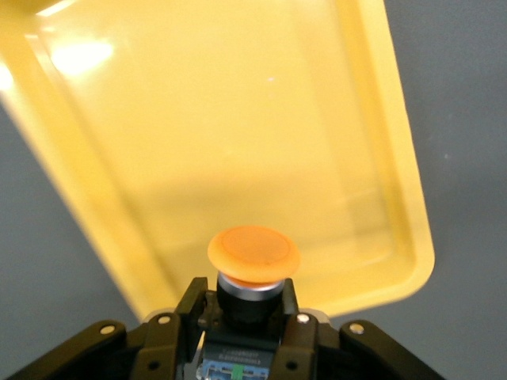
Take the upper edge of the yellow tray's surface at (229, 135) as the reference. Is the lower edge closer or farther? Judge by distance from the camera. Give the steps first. Normal (right, down, forward): x=-0.06, y=0.35, z=-0.93
Result: farther
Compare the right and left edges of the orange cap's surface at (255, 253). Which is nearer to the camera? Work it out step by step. Normal (right, down, forward): x=0.09, y=-0.91, z=-0.42
Result: left
